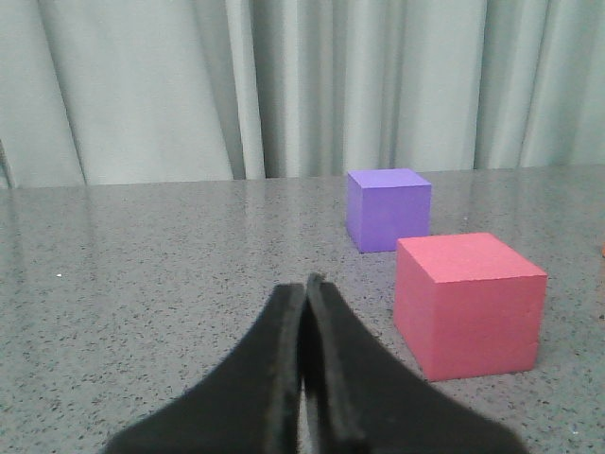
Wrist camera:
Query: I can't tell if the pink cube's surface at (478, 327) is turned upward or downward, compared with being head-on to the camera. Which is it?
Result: Down.
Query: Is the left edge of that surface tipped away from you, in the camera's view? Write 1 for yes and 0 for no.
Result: 0
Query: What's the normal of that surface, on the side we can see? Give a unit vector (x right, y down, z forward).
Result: [0.11, 0.34, -0.93]
